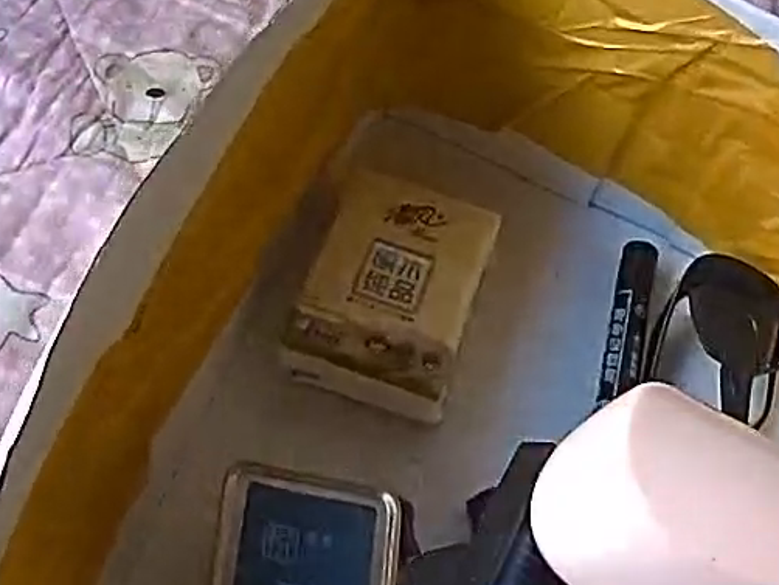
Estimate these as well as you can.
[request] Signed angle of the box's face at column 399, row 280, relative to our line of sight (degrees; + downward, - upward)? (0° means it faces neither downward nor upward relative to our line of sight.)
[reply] -32
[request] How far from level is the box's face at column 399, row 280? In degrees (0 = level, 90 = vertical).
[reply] 2 degrees
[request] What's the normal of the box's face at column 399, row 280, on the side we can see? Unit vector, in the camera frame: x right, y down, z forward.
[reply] x=0.08, y=-0.52, z=-0.85
